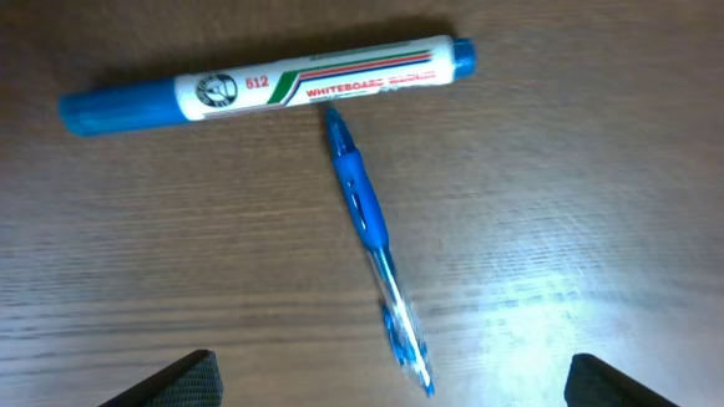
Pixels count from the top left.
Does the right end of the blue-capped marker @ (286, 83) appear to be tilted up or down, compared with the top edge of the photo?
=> Up
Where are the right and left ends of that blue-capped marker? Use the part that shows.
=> (475, 52) and (63, 120)
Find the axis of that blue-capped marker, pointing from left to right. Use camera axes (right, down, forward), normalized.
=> [0.98, -0.17, -0.05]
